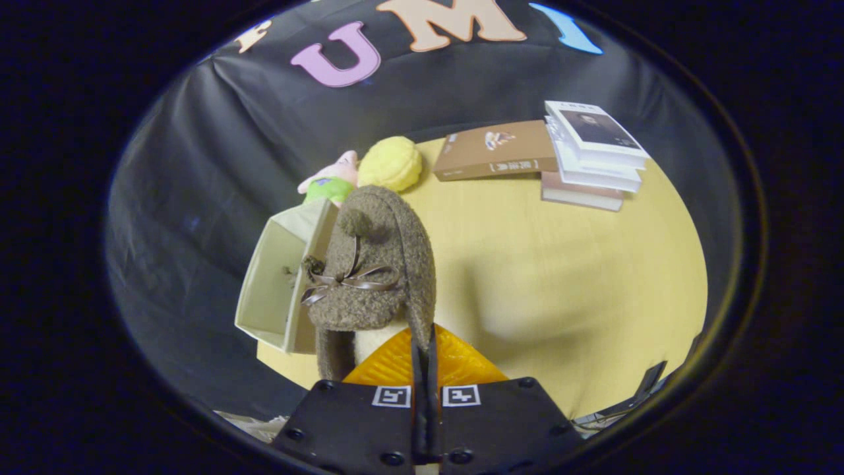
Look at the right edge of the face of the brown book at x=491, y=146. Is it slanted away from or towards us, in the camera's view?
towards us
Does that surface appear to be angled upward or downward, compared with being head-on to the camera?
upward
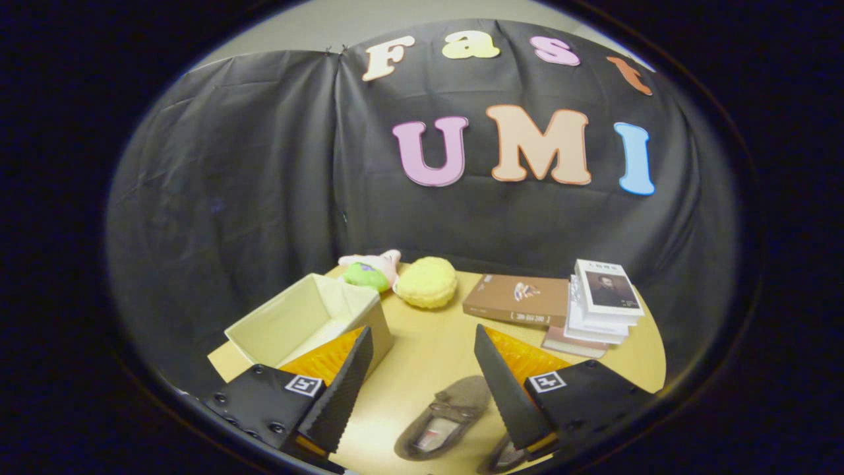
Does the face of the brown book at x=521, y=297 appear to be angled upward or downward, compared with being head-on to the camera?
upward
